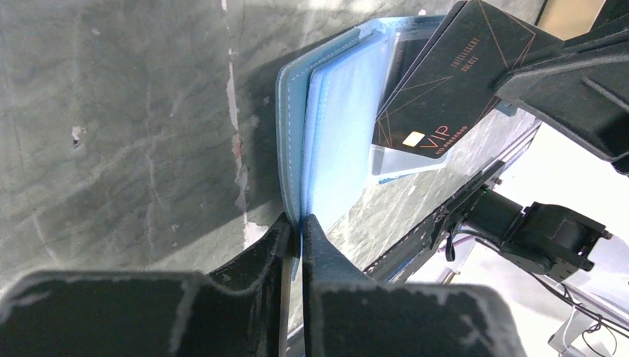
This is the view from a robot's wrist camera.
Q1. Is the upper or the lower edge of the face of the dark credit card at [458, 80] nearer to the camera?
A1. Upper

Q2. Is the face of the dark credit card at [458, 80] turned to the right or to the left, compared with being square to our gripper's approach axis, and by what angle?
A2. 3 deg right

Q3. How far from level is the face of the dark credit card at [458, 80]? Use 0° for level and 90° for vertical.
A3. 40 deg

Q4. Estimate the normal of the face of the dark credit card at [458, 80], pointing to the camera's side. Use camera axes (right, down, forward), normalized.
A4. x=0.05, y=0.71, z=-0.70

